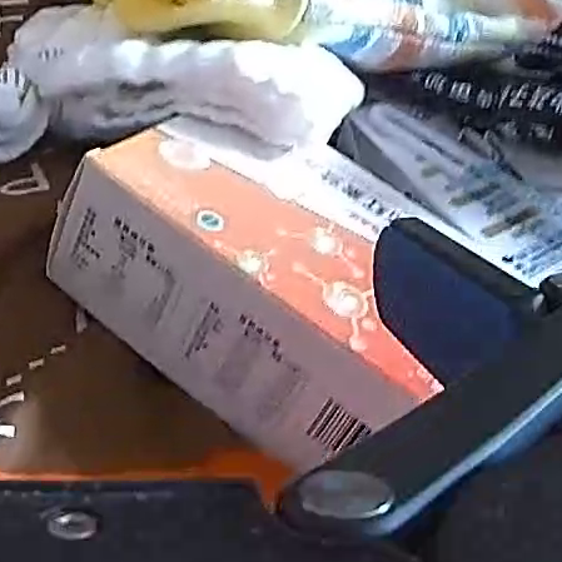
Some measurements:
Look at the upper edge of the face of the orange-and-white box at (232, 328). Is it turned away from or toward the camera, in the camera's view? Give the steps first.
Normal (right, down, forward): x=-0.47, y=0.38, z=-0.80
Result: toward the camera
